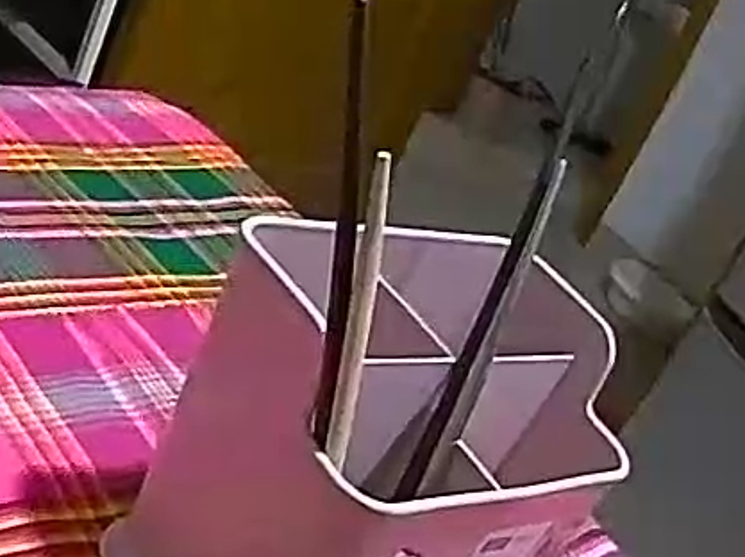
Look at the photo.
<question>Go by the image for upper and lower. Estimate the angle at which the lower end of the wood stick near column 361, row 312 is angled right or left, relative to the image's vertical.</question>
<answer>9 deg left</answer>
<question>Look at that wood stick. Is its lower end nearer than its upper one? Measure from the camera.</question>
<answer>no</answer>
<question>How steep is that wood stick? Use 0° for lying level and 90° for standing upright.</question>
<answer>72 deg</answer>
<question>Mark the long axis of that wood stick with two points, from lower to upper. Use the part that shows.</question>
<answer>column 332, row 474 and column 384, row 150</answer>
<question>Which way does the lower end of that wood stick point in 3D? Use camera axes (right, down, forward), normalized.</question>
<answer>x=-0.15, y=0.87, z=0.47</answer>
